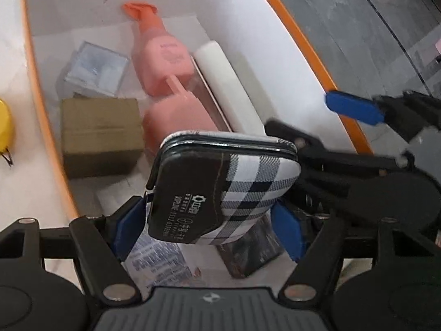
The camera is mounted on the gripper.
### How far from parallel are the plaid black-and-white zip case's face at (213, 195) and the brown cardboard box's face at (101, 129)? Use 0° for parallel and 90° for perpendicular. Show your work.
Normal (right, down, forward): (0.05, 0.69, -0.72)
Other normal: (0.44, -0.33, -0.84)
Result: 66°

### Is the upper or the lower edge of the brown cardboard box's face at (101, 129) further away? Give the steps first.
Normal (right, down, forward): (0.44, -0.33, -0.84)
Result: the upper edge

